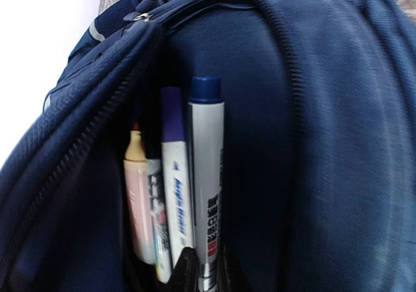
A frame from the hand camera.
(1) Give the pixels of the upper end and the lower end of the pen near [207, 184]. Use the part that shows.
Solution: [209, 77] and [205, 291]
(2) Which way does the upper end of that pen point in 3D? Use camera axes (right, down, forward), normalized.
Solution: [0.01, -0.97, -0.24]
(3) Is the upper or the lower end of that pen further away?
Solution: lower
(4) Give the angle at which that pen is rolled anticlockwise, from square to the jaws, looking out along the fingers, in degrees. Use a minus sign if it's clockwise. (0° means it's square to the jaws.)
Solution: -2
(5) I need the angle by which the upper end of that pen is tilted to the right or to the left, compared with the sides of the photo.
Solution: right by 1 degree
